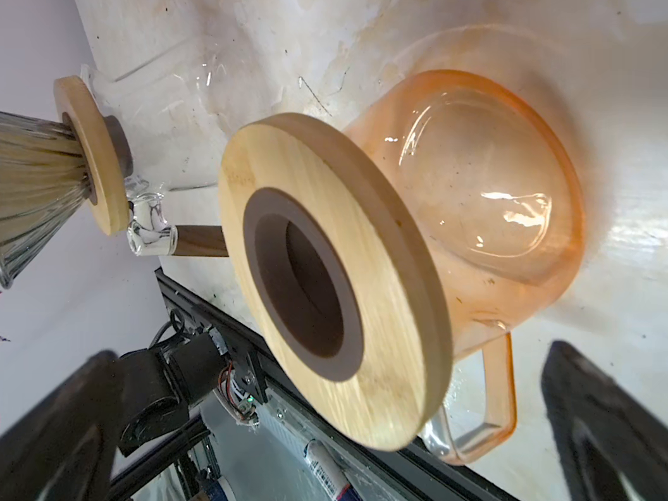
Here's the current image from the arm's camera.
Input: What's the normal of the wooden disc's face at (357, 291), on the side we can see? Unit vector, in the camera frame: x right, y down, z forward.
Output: x=-0.75, y=0.43, z=-0.50
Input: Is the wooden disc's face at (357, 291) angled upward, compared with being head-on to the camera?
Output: No.
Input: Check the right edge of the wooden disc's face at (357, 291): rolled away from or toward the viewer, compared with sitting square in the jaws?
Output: Toward.
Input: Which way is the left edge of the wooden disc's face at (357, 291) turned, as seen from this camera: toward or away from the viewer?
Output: Away.
